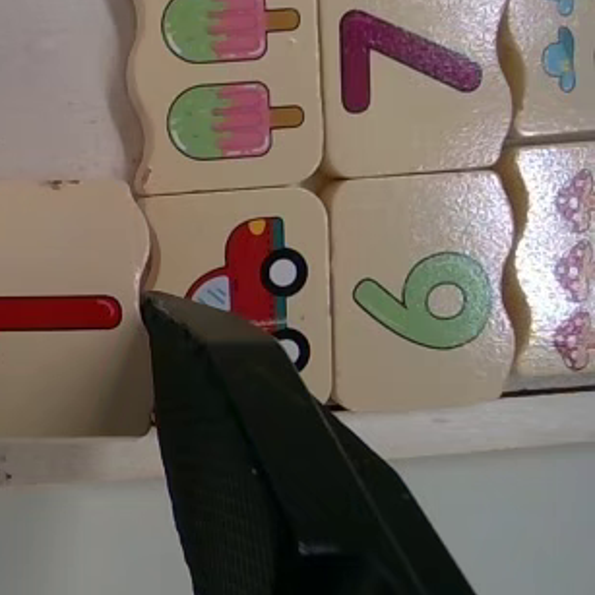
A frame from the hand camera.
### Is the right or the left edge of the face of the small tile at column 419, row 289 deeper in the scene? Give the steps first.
Normal (right, down, forward): [0.39, 0.15, -0.91]
Result: Right.

